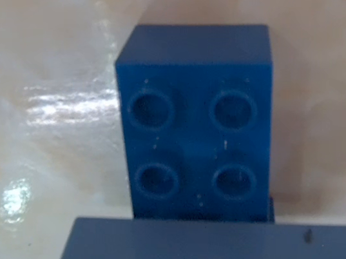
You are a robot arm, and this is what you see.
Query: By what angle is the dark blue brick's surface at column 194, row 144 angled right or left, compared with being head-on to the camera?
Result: 6 deg left
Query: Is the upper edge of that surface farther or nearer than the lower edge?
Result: nearer
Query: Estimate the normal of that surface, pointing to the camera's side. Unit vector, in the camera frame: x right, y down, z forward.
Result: (-0.13, 0.50, -0.86)
